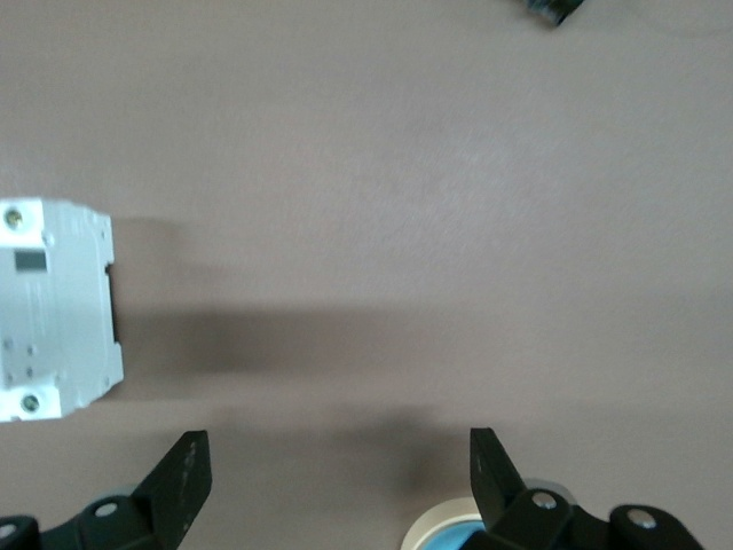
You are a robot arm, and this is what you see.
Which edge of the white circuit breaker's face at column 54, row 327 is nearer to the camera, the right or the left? Left.
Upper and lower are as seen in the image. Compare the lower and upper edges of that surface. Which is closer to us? Lower.
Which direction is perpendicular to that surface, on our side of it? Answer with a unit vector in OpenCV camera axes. [0.98, -0.18, -0.04]
